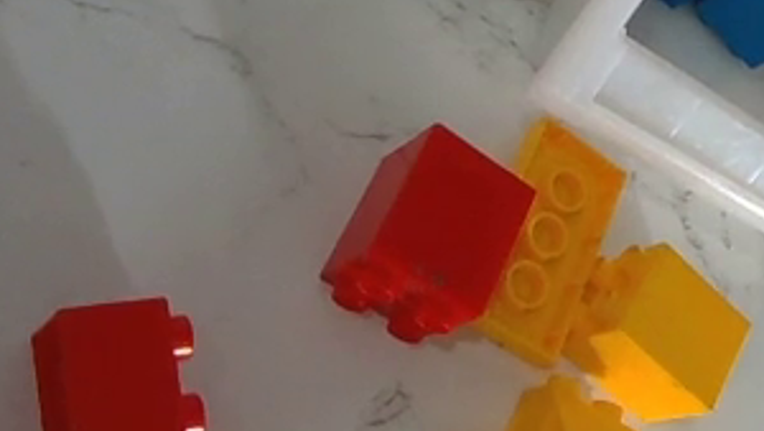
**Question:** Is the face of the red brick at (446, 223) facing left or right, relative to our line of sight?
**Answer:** Right.

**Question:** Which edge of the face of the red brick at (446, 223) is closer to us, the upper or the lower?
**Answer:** The lower edge.

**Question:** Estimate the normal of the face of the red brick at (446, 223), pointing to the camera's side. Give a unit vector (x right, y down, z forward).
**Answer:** [0.39, -0.24, -0.89]

